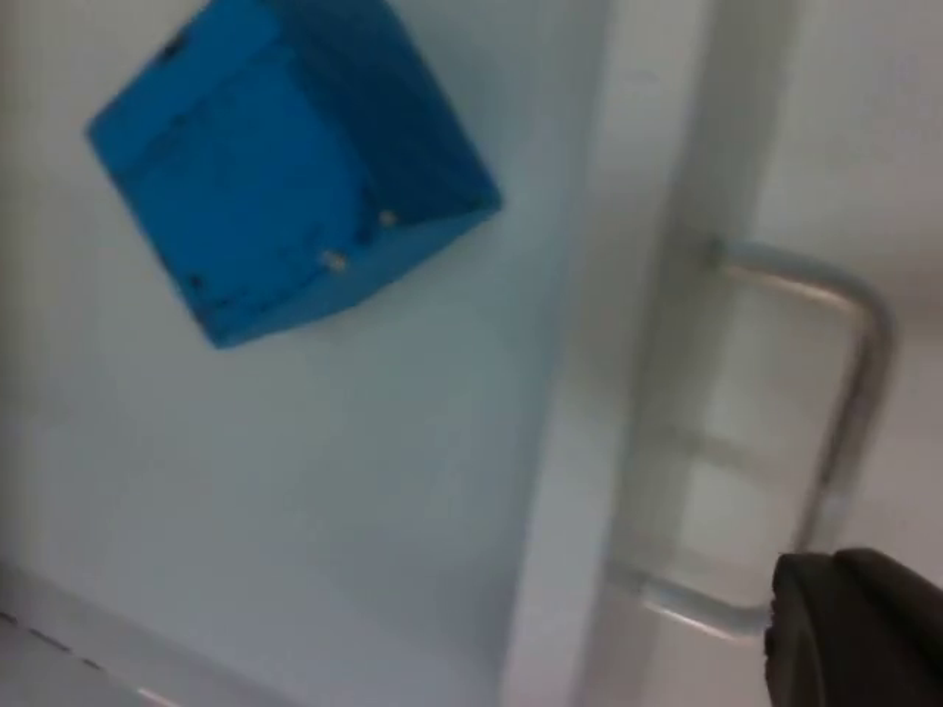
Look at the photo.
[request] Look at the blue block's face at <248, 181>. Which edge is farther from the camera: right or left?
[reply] left
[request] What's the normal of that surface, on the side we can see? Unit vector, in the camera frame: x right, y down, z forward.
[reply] [-0.46, 0.19, -0.87]
